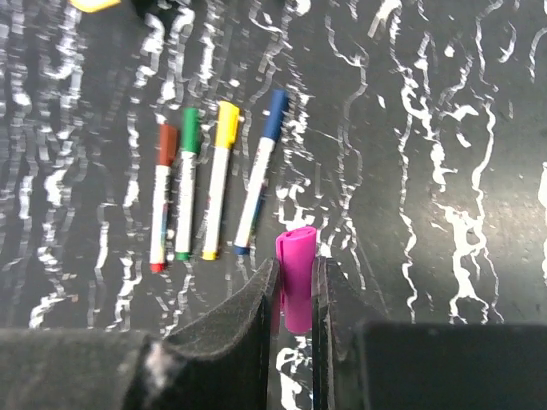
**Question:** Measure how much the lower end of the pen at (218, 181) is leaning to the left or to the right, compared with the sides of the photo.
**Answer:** 8° left

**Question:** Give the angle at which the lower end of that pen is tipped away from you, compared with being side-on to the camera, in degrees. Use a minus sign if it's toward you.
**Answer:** -5

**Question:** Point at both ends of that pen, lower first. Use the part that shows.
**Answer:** (207, 259) and (230, 102)

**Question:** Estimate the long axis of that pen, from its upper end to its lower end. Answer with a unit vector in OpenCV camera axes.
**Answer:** [-0.14, 0.99, -0.05]

